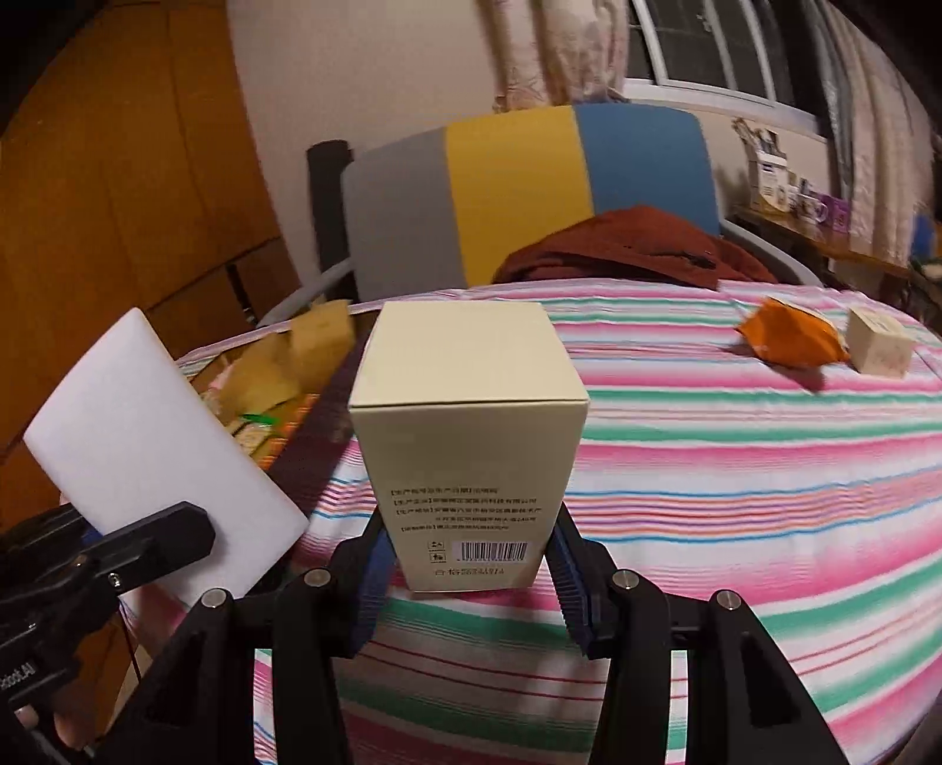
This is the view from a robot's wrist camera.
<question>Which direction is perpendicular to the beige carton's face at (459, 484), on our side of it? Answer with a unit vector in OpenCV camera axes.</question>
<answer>(0.03, 0.59, -0.81)</answer>
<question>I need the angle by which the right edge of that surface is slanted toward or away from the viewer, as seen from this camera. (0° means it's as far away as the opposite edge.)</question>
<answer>Away from the viewer by 1°</answer>
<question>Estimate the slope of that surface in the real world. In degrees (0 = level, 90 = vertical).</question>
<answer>87°</answer>
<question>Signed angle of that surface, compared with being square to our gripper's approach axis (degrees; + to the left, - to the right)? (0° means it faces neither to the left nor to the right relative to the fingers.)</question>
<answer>-2</answer>
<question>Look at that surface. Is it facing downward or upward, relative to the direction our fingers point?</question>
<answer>Downward</answer>
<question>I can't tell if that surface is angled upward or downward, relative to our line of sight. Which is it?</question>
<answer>Downward</answer>
